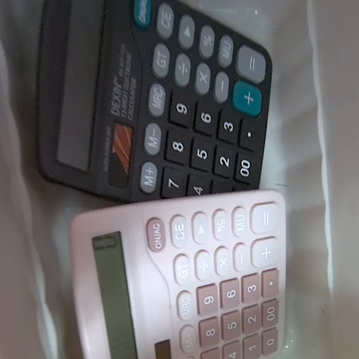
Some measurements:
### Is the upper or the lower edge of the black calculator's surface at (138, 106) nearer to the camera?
Lower.

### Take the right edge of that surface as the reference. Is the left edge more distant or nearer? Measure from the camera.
Nearer.

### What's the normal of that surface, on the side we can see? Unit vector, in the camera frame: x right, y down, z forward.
[0.35, -0.14, -0.93]

